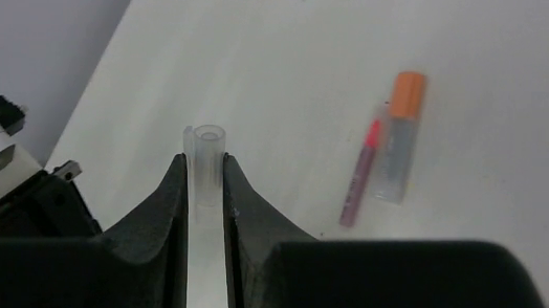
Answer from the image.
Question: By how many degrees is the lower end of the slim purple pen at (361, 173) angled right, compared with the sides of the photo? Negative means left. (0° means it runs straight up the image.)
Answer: -17

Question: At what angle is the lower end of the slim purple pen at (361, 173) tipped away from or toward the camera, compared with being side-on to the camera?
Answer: toward the camera by 7 degrees

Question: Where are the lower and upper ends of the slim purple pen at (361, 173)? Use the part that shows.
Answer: (345, 226) and (377, 119)

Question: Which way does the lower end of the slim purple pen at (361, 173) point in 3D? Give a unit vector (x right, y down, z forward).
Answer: [-0.32, 0.94, -0.11]

